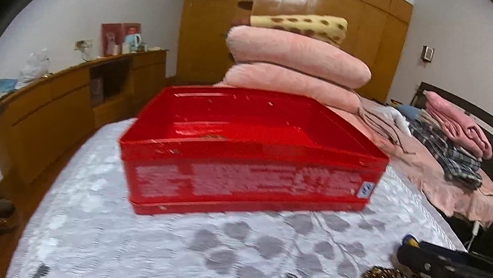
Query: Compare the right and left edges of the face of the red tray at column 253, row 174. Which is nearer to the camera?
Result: The left edge.
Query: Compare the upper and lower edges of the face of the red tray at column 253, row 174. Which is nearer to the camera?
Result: The upper edge.
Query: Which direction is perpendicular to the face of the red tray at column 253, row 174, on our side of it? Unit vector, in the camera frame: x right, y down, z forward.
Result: x=0.15, y=0.39, z=-0.91
